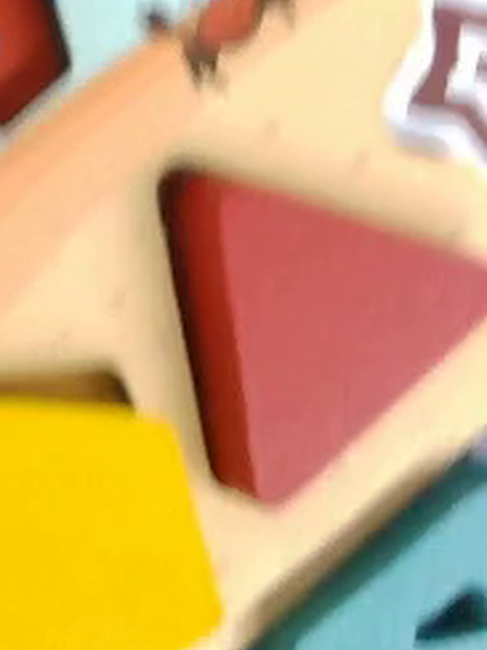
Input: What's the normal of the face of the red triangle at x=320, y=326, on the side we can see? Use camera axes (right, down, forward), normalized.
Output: [0.45, 0.11, -0.89]
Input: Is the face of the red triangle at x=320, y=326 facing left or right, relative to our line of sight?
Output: right
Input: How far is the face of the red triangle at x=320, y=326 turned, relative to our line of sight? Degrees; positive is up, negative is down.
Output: -7
